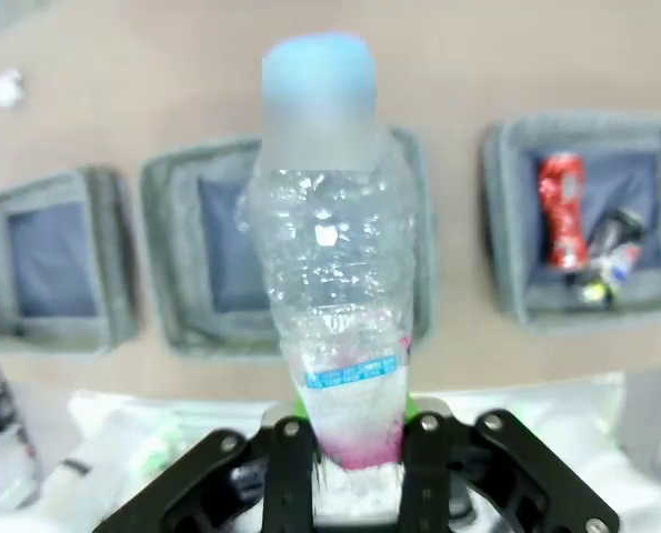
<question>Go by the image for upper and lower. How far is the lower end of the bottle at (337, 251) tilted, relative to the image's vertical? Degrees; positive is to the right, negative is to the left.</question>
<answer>6</answer>
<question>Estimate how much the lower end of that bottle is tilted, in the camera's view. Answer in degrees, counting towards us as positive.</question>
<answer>4</answer>
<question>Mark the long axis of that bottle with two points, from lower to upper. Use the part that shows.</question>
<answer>(360, 468) and (314, 35)</answer>
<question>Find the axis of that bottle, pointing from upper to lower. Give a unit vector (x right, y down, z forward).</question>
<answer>x=0.11, y=0.99, z=-0.01</answer>
